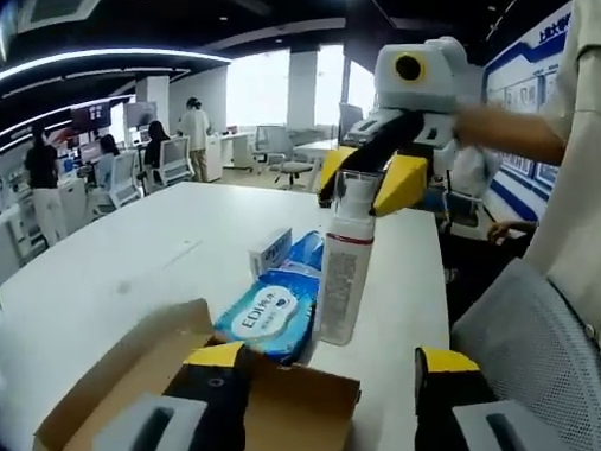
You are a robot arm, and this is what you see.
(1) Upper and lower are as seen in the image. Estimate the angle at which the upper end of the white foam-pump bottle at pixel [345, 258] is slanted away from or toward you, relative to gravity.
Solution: 13° away
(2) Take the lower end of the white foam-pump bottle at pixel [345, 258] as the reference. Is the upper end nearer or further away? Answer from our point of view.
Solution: Nearer
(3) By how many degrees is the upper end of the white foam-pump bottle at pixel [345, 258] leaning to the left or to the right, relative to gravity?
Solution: 5° right
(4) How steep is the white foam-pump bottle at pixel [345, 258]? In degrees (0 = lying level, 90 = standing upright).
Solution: 76°
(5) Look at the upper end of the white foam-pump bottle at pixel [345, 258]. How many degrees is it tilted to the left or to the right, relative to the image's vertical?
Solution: 10° right
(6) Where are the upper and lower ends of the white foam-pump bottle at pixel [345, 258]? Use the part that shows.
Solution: [360, 172] and [329, 343]
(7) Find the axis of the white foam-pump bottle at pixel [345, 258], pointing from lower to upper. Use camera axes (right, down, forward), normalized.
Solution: (0.12, -0.97, -0.23)
